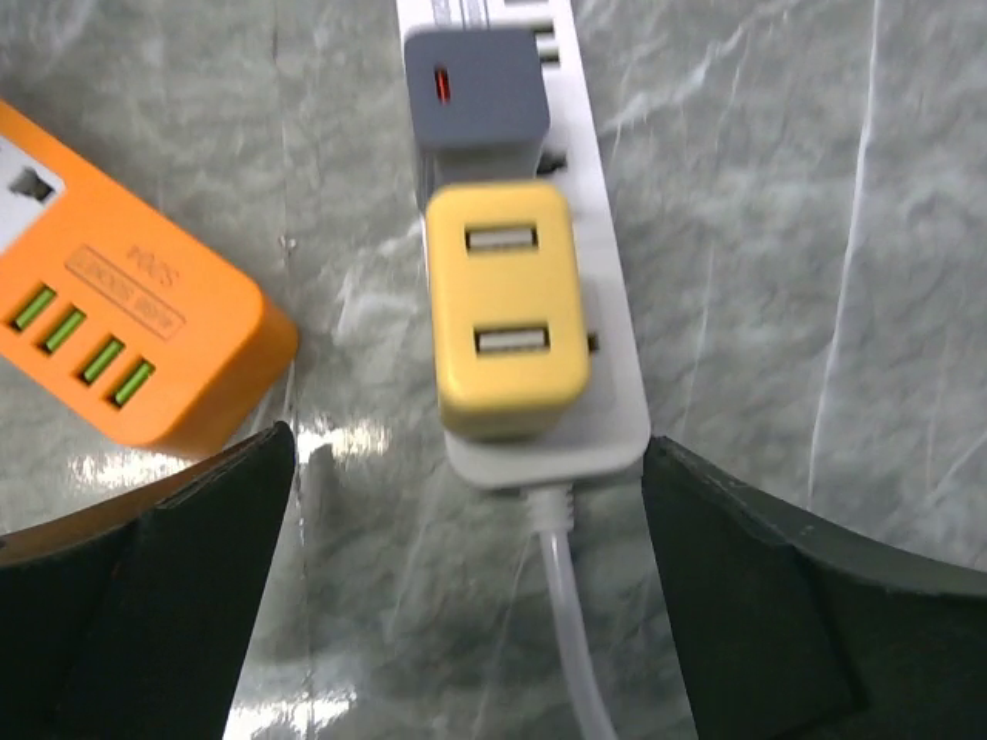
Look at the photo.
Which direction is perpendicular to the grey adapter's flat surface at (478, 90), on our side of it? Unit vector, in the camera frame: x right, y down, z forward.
[0.07, -0.21, -0.97]
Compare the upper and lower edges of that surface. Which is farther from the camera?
upper
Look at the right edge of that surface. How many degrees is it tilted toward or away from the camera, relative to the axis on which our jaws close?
4° away
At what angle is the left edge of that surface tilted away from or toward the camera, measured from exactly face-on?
4° toward
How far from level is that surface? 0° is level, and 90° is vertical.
2°
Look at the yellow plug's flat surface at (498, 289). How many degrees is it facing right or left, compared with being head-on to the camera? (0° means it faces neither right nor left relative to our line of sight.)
3° right
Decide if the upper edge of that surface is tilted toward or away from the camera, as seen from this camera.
away
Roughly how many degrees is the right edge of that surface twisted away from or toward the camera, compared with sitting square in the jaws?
3° away
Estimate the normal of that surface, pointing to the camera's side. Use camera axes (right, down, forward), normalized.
[0.05, -0.21, -0.98]
